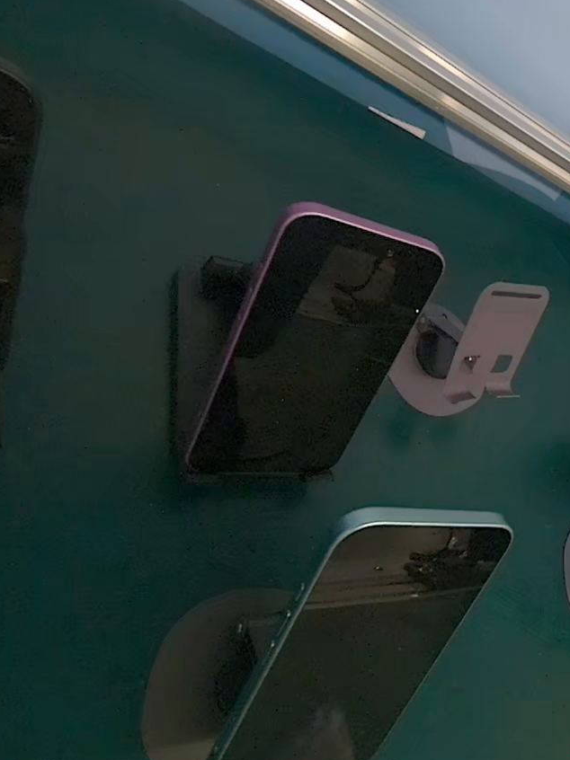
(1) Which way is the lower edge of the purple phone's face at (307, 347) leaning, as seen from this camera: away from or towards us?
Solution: Away from us
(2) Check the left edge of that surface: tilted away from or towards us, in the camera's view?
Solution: Towards us
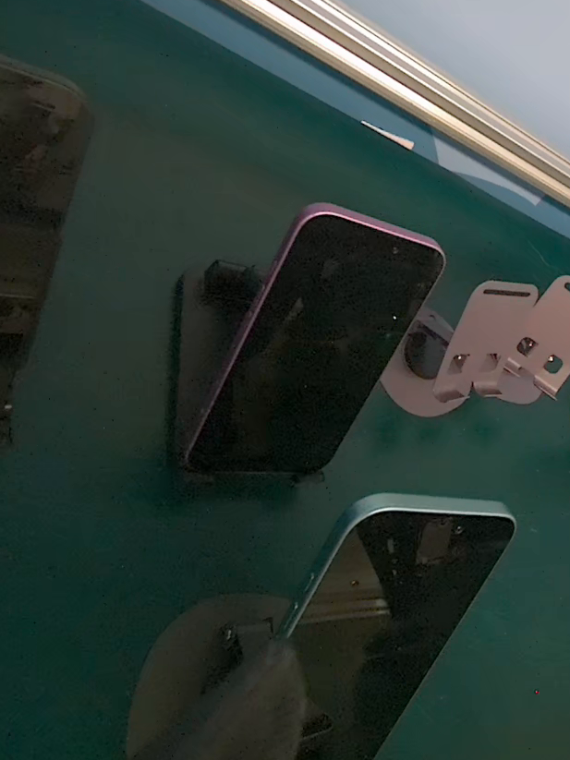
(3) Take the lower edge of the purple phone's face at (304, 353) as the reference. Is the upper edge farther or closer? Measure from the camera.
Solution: Closer
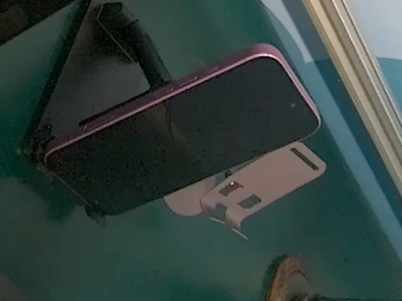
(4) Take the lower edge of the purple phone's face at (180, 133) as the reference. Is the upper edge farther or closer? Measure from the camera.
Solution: Closer
